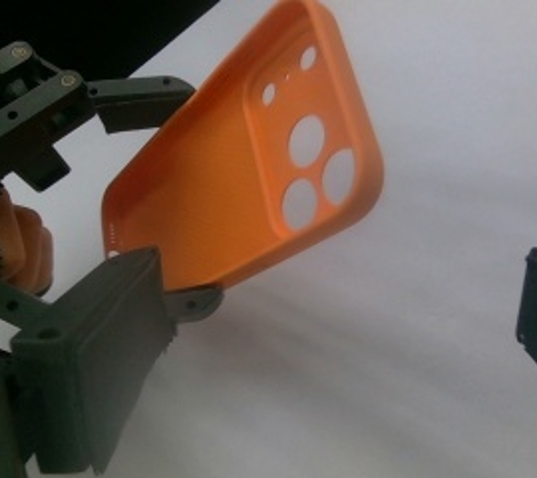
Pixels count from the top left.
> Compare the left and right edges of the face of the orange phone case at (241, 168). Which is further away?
left
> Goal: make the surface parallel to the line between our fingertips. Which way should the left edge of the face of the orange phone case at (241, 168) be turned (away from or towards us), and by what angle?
turn it towards us by 41°
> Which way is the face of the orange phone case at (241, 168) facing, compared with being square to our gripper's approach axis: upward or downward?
up
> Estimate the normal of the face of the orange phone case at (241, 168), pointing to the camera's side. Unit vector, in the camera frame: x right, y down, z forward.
x=-0.71, y=-0.04, z=-0.70
